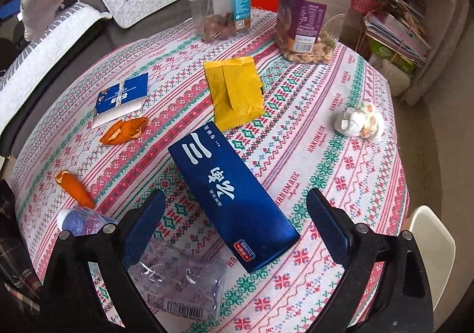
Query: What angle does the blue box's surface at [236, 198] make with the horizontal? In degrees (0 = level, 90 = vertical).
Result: 5 deg
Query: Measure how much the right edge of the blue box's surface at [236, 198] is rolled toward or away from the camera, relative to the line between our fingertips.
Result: 6 deg toward the camera
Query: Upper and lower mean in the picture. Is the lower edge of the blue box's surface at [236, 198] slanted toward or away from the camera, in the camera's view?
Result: toward the camera
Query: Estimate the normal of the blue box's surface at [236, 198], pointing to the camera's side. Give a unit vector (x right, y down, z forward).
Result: x=-0.10, y=-0.37, z=-0.92
